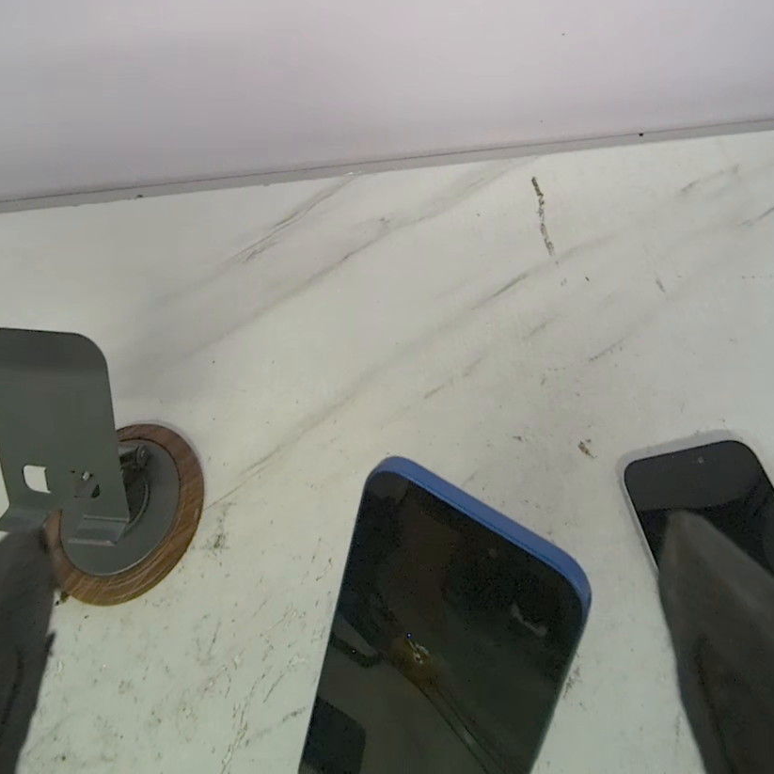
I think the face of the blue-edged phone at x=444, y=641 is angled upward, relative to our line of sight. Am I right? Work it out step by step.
Normal (right, down, forward): (-0.47, 0.36, -0.80)
Result: nope

